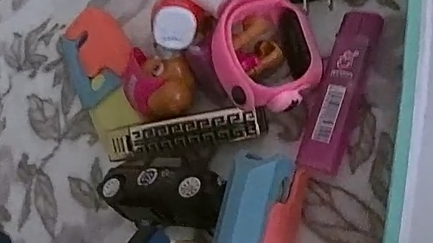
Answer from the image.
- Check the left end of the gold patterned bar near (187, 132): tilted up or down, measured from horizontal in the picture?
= down
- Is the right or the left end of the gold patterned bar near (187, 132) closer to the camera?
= the right end
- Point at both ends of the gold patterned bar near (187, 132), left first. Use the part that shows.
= (108, 145) and (267, 118)
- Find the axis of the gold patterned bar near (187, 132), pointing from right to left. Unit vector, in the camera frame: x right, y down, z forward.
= x=-0.93, y=0.16, z=0.33
